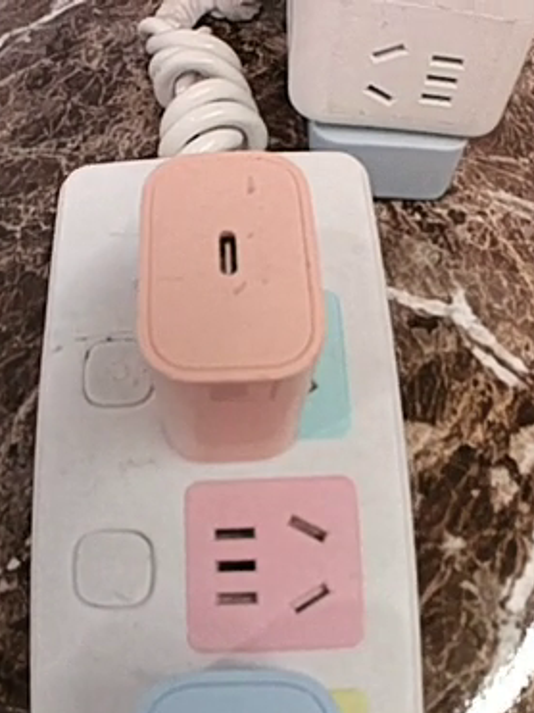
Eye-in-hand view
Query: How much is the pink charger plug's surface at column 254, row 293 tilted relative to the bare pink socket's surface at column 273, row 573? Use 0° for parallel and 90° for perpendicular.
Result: 1 deg.
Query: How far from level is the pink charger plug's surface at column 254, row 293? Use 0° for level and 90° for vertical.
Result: 0 deg.
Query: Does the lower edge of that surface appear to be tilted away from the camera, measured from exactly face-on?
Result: No.
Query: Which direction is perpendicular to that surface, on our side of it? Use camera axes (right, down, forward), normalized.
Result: x=0.01, y=-0.41, z=-0.91
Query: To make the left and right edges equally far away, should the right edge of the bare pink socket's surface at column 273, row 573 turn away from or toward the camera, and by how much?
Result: Turn it 2 deg toward the camera.
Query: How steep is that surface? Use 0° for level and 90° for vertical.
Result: 1 deg.
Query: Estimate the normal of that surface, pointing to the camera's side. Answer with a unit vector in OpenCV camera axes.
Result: x=0.03, y=-0.41, z=-0.91
